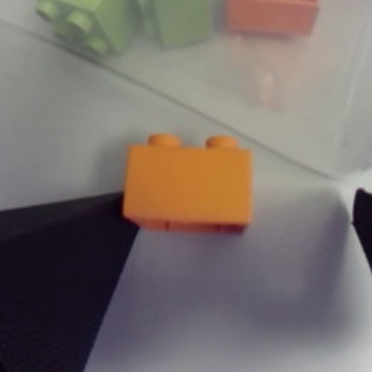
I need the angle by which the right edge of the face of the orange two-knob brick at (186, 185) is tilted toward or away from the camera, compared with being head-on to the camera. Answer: 5 degrees toward the camera
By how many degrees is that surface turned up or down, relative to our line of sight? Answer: 12 degrees up
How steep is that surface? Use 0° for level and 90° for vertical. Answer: 0 degrees
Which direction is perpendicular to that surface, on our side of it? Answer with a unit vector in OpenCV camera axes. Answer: (-0.09, -0.21, -0.97)
